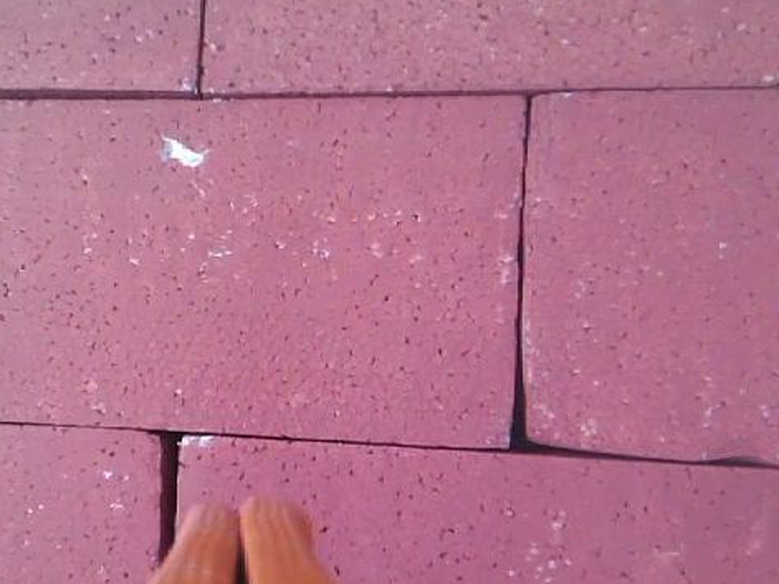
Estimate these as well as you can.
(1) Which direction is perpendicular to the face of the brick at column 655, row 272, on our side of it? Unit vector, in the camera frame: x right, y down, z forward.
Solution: x=0.00, y=-0.11, z=-0.99
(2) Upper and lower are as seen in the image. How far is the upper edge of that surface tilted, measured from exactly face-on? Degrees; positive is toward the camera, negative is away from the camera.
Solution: -8
